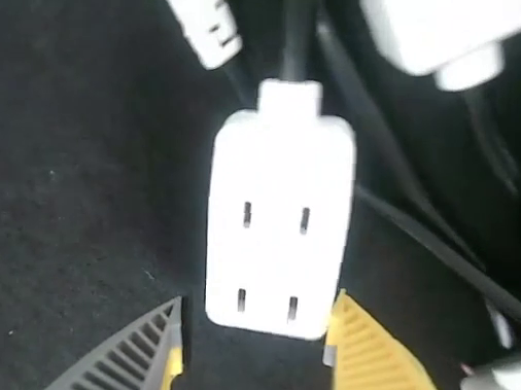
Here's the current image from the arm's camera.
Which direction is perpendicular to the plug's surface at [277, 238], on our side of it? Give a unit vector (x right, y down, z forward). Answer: [-0.02, 0.36, -0.93]
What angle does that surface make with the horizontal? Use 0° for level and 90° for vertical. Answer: 7 degrees
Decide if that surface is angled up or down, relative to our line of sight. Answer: Down
